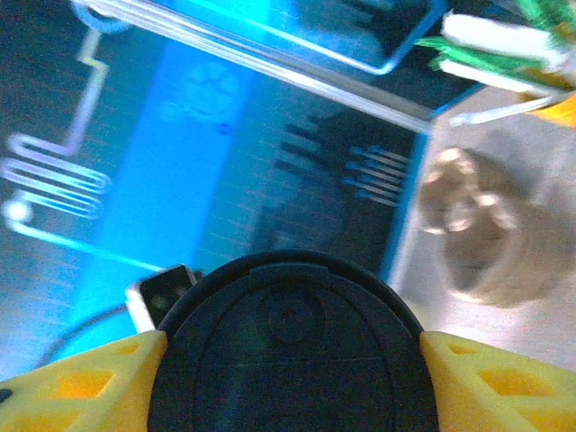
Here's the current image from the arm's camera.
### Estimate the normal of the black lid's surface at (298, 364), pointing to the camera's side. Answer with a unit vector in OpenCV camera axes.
[0.02, -0.46, -0.89]

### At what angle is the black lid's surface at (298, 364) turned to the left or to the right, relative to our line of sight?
right by 3 degrees

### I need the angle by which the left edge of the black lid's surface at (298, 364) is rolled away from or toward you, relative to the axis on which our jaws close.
toward by 2 degrees

